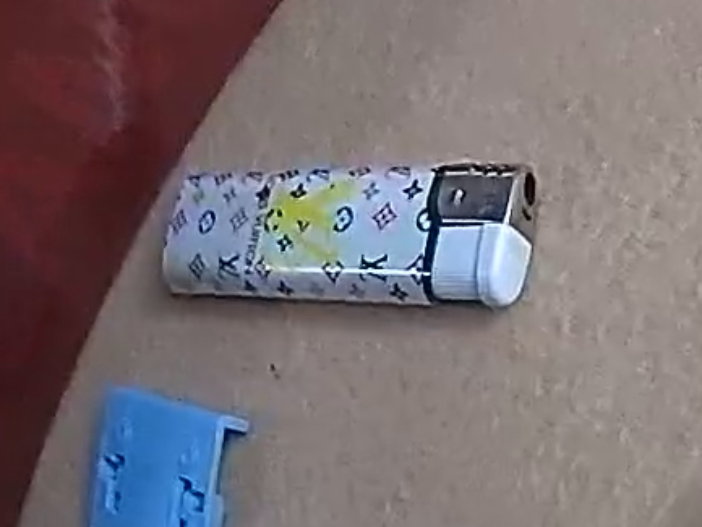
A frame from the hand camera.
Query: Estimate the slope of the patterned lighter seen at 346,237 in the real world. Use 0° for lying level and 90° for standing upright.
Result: 1 degree
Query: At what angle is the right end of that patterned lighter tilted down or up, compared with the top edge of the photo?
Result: 2 degrees up
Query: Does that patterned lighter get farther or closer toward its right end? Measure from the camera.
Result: closer
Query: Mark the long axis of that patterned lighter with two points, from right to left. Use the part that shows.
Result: 535,232 and 161,246
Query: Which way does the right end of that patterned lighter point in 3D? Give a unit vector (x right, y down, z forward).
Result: [0.82, 0.00, -0.57]
